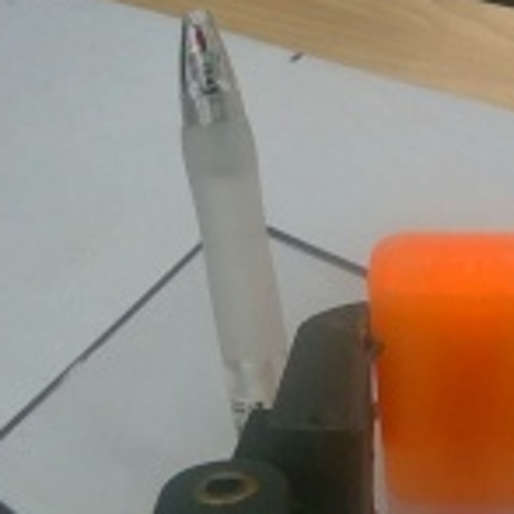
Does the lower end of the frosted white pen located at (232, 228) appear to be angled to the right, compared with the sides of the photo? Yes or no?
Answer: yes
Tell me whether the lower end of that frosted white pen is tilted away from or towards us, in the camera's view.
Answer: away from us
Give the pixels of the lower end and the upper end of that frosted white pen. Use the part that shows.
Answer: (266, 422) and (195, 11)
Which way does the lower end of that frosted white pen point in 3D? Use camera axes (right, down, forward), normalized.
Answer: [0.15, 0.97, 0.19]
